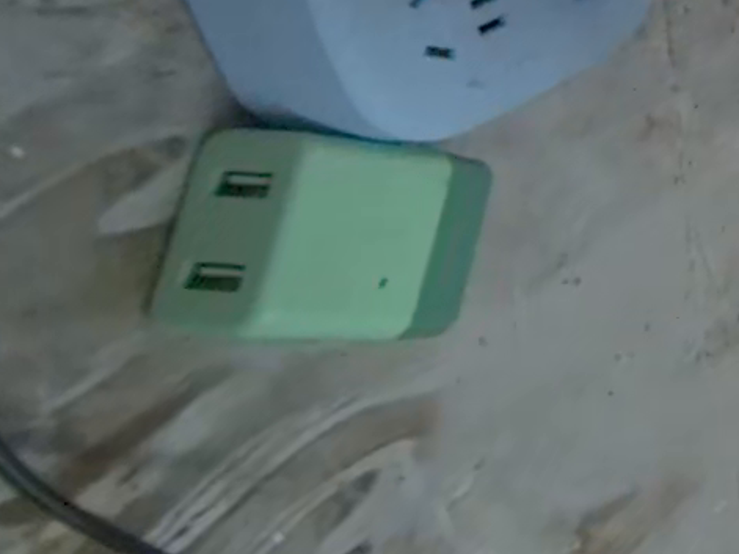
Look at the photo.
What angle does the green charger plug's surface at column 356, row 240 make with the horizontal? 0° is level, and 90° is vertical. 6°
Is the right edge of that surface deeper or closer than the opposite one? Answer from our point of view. Deeper
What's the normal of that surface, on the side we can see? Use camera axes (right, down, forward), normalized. (0.63, 0.11, -0.77)
